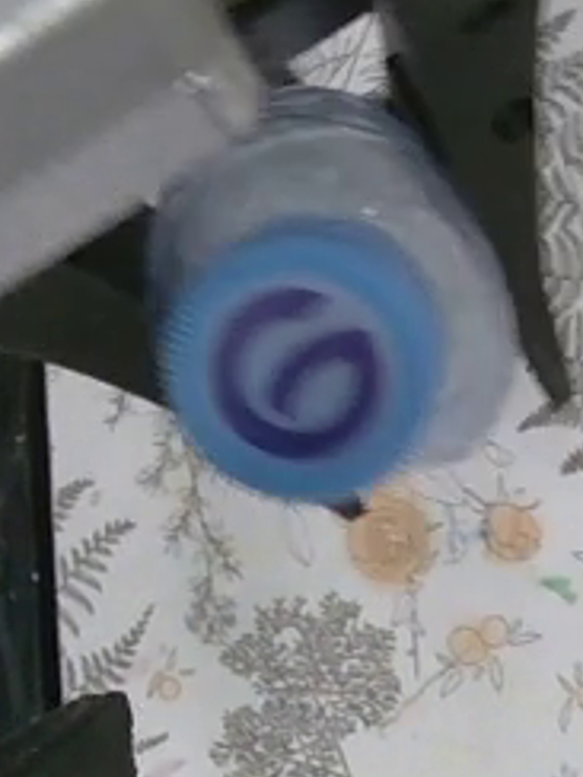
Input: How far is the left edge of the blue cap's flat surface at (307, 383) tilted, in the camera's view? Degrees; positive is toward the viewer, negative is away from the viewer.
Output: -6
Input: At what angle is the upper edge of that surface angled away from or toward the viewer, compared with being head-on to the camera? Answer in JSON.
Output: {"direction": "toward", "degrees": 14}
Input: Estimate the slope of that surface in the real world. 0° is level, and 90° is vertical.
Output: 20 deg.
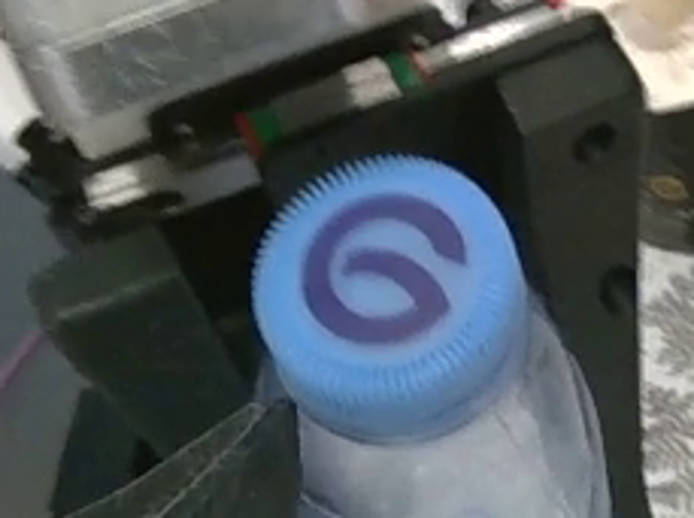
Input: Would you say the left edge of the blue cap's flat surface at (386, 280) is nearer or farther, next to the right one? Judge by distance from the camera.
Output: Farther.
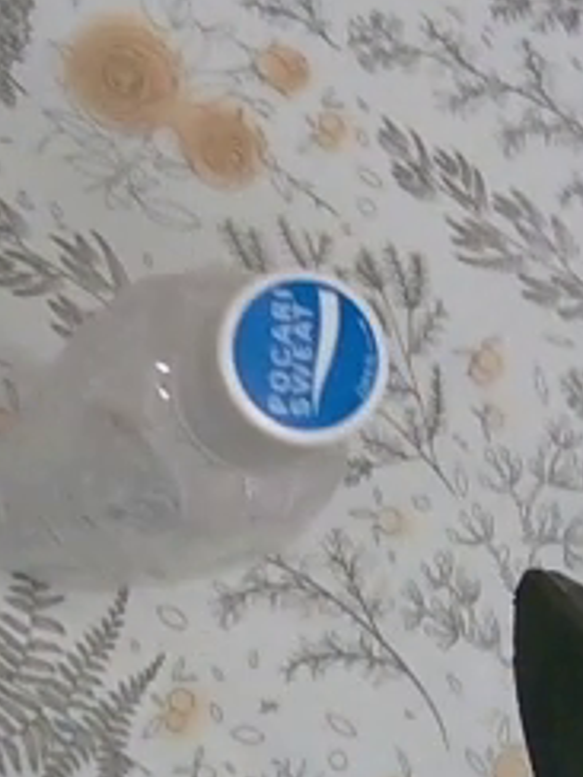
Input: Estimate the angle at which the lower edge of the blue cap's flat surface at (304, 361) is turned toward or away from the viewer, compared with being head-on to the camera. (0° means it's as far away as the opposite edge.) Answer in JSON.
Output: {"direction": "toward", "degrees": 14}
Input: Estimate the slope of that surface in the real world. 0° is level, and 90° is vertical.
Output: 3 deg.
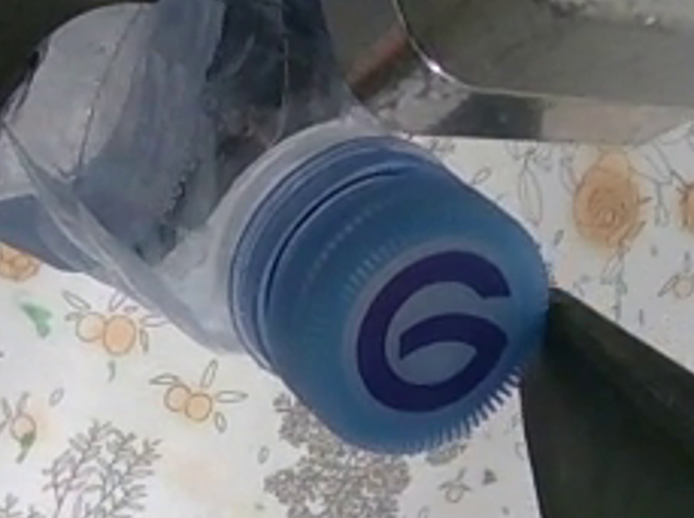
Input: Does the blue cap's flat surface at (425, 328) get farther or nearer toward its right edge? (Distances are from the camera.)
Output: Farther.
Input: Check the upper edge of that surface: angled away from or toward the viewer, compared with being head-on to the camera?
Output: Toward.
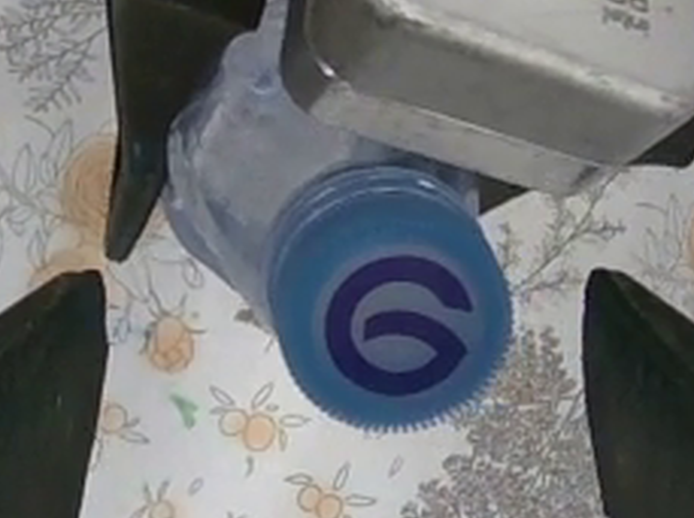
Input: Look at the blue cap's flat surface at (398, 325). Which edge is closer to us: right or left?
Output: Left.
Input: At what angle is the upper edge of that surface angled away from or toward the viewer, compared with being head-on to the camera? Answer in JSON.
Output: {"direction": "toward", "degrees": 25}
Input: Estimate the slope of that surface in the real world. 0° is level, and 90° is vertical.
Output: 26 deg.
